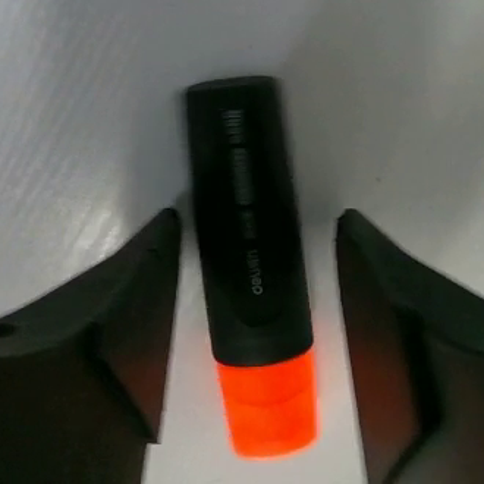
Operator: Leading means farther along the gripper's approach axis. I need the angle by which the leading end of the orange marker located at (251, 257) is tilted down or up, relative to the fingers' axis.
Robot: Up by 47°
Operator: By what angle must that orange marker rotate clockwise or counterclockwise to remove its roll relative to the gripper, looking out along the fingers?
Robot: Turn it clockwise by 7°
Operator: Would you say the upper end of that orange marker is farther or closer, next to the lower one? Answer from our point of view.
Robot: Closer
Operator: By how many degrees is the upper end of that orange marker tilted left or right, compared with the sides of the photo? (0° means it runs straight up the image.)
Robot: Left by 6°
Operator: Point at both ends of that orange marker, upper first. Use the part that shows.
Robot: (232, 79) and (271, 456)
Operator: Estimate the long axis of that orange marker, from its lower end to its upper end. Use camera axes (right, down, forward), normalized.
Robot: (-0.11, -0.96, -0.27)
